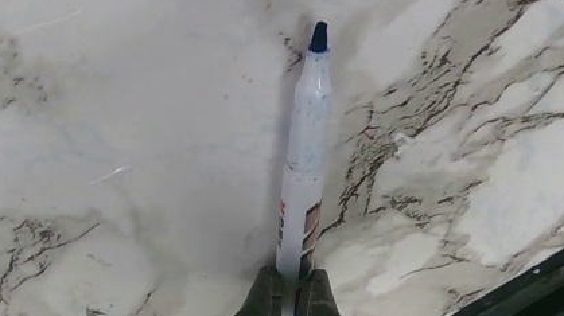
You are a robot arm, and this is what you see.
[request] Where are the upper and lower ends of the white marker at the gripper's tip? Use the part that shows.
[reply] x=321, y=22 and x=291, y=281
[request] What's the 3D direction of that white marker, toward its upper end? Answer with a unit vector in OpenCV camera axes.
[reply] [0.08, -0.86, -0.50]
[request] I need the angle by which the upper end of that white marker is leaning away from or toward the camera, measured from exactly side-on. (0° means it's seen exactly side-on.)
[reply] toward by 31°
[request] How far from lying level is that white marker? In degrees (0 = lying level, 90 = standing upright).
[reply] 3°
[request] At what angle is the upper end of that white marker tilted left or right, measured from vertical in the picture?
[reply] right by 6°
